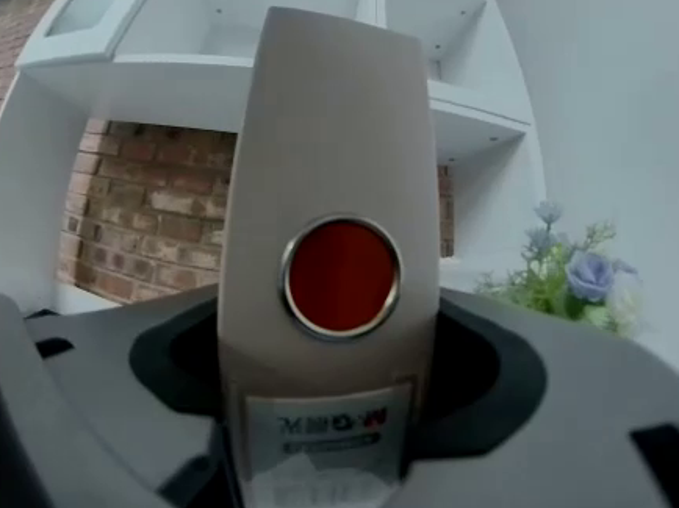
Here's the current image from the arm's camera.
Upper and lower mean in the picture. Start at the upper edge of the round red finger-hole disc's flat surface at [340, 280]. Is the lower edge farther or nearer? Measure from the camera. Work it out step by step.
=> Normal (right, down, forward): x=0.24, y=0.18, z=-0.95
Result: Farther.
